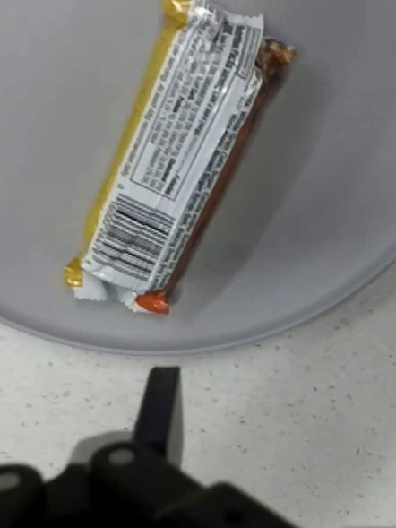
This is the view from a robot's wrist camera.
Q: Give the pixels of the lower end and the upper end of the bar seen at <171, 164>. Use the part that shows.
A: <110, 312> and <237, 2>
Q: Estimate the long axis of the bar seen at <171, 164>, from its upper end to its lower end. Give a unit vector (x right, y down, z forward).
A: x=-0.38, y=0.82, z=0.42
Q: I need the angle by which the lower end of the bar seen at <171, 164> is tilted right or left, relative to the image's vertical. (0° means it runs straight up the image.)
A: left by 22°
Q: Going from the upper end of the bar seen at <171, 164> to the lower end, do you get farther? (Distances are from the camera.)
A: yes
